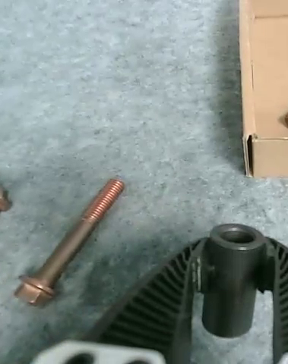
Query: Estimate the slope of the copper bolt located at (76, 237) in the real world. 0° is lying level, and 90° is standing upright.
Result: 4°
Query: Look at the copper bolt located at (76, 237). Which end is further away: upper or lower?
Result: Upper
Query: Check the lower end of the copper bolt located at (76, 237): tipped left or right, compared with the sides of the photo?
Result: Left
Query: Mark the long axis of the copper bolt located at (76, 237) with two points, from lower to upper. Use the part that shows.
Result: (28, 302) and (119, 180)
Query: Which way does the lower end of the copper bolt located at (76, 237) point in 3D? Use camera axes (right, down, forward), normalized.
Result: x=-0.51, y=0.77, z=-0.39
